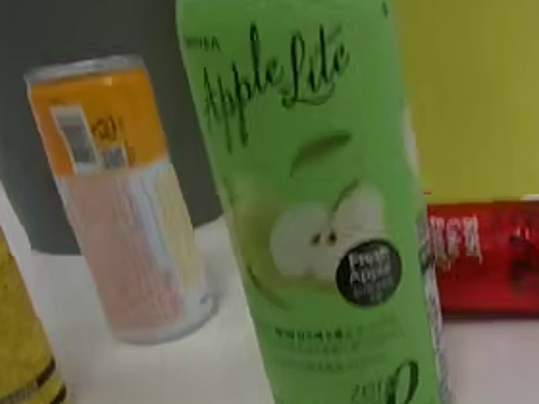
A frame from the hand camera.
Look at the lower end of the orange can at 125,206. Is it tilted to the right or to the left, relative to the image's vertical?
right
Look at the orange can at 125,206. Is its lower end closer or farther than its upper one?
farther
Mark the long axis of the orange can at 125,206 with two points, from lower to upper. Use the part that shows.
169,338 and 77,62
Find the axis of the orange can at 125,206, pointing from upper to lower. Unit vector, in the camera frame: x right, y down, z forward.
[0.21, 0.94, 0.29]
